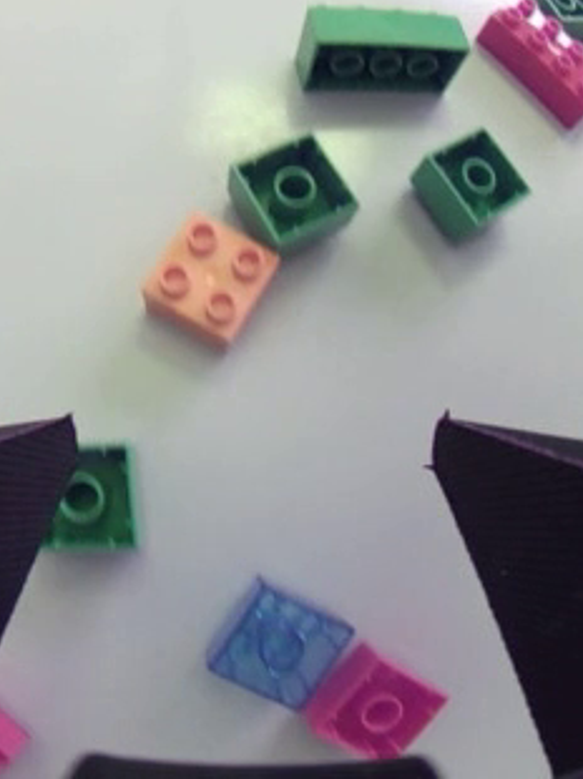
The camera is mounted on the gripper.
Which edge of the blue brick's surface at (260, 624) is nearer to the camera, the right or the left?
left
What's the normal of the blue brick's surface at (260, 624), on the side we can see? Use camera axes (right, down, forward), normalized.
[0.21, -0.17, -0.96]
